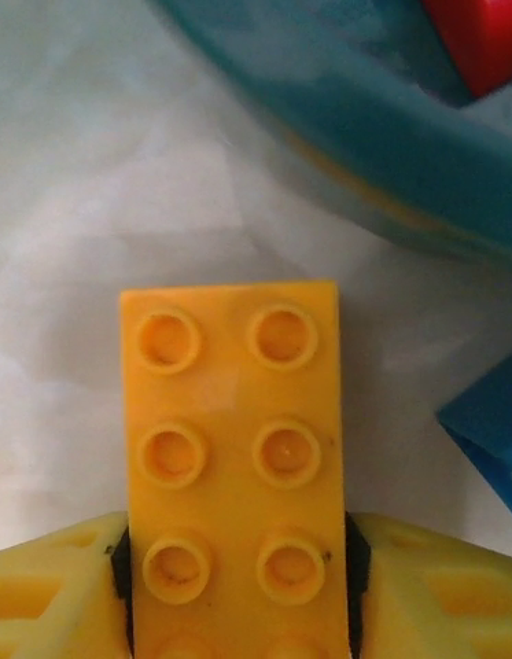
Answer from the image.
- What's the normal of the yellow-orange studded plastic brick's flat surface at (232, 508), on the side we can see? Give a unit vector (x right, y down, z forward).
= x=-0.04, y=0.00, z=-1.00
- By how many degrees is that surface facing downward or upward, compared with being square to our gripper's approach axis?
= 25° upward
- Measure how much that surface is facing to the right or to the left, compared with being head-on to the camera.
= 5° to the left
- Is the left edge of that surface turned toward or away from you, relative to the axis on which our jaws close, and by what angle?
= 4° away from me
